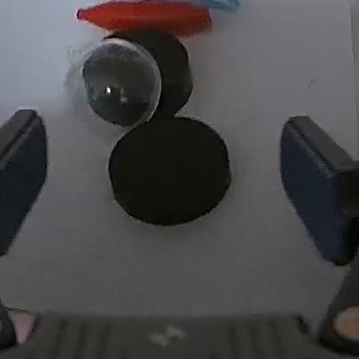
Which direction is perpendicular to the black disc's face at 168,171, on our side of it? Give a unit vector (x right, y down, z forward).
(-0.19, -0.42, -0.89)

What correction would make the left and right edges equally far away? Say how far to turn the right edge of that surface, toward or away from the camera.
Turn it away from the camera by 13°.

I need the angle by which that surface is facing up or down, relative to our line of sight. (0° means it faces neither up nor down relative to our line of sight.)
Up by 26°.

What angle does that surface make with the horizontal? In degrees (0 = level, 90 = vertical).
11°.

